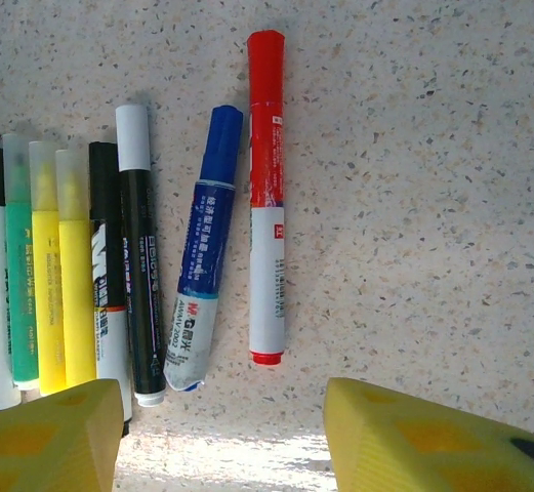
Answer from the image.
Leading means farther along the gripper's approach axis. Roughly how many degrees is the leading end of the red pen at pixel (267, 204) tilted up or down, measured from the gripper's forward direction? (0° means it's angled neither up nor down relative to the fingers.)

65 degrees up

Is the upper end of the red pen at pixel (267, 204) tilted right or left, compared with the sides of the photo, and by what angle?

0 degrees

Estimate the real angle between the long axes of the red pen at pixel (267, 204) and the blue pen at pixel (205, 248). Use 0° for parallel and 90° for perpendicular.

9 degrees

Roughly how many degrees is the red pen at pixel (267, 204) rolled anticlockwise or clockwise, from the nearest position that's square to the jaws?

1 degree clockwise

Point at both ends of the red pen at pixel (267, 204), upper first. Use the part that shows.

(266, 30) and (266, 364)

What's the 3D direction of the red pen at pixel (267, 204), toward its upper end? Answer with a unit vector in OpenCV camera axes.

x=0.00, y=-1.00, z=-0.02

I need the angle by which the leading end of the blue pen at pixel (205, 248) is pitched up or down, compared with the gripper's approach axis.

66 degrees up

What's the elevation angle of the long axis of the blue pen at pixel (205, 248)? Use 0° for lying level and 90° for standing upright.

2 degrees

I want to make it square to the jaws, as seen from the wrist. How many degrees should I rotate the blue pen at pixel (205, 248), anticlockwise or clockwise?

Turn it 10 degrees anticlockwise

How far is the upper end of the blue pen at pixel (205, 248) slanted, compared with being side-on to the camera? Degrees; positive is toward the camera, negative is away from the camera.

2

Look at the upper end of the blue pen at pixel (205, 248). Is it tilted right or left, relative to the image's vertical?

Right

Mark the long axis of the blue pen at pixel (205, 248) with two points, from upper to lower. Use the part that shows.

(226, 105) and (184, 391)

